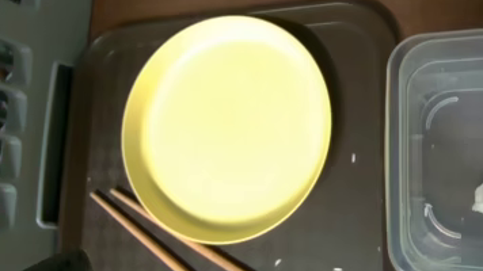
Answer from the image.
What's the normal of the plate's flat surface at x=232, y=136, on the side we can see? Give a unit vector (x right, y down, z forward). [-0.41, -0.13, -0.90]
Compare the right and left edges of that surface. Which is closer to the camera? right
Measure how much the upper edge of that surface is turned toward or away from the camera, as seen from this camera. away by 8 deg
